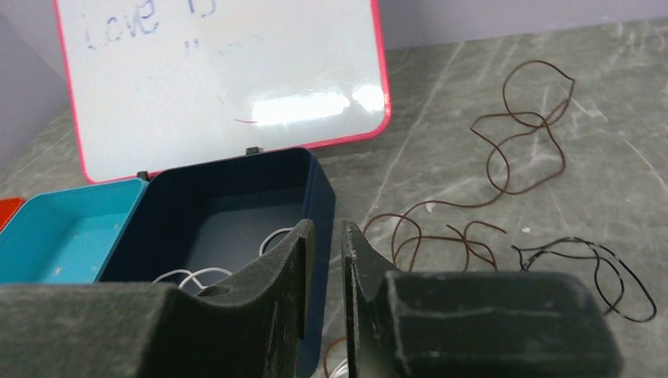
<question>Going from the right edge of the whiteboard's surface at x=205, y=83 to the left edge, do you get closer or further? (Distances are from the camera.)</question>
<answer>further</answer>
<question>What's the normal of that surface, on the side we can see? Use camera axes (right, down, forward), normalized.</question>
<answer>x=-0.34, y=0.08, z=-0.94</answer>
